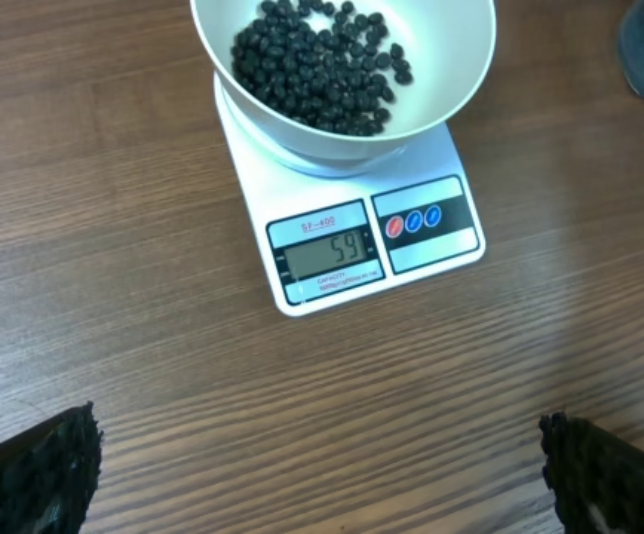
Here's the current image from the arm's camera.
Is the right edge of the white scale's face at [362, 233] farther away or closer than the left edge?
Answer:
Farther away
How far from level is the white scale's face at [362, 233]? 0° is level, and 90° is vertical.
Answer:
6°
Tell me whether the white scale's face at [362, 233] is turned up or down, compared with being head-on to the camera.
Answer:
Up
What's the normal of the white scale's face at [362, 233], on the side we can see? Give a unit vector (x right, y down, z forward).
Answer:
[0.18, -0.10, -0.98]
